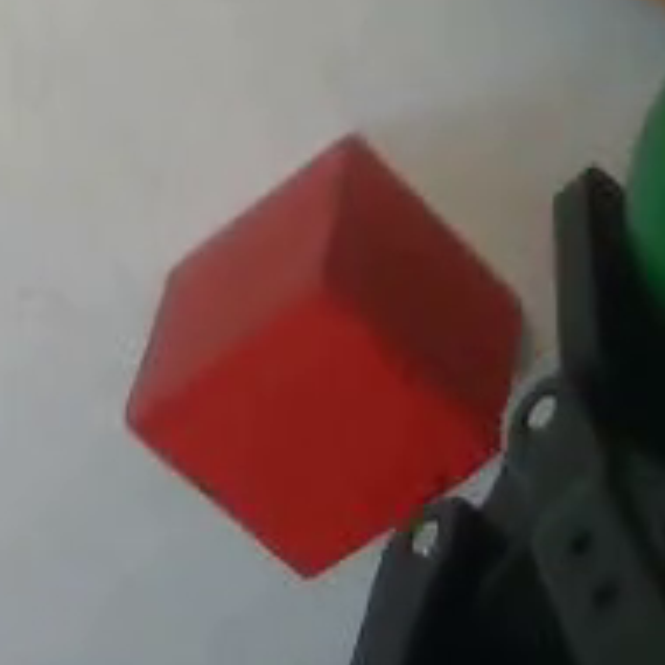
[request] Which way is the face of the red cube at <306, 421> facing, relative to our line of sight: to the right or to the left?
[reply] To the left.
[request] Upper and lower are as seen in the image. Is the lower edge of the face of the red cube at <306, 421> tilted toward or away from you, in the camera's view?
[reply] Away from me.
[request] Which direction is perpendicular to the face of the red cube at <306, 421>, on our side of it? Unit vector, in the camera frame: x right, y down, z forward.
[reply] [-0.11, 0.58, -0.80]
